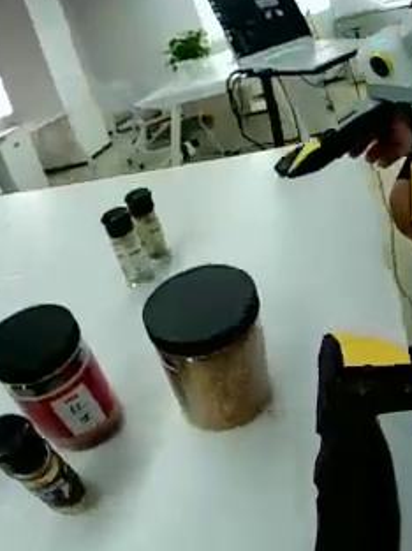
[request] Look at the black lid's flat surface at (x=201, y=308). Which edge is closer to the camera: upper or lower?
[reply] lower
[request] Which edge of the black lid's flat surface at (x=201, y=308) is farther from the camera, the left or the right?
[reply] left
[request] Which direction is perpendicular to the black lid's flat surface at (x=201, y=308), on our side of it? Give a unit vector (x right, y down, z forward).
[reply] x=-0.21, y=-0.78, z=-0.59
